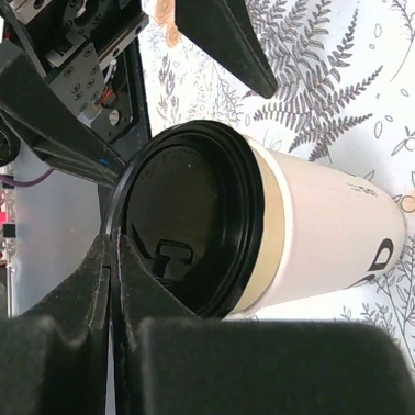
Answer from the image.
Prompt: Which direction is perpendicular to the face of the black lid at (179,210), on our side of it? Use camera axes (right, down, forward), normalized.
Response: [0.25, -0.02, -0.97]

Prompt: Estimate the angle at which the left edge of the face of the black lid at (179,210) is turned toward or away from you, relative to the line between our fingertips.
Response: Toward me by 3°

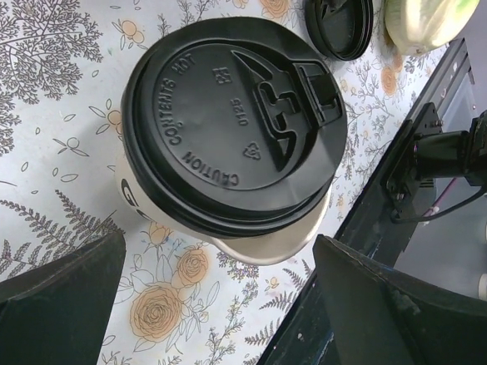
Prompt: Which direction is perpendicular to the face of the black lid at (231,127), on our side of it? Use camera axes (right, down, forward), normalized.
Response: [0.37, -0.28, -0.89]

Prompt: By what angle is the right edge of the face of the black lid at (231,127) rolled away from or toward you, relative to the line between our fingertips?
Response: Away from me by 18°

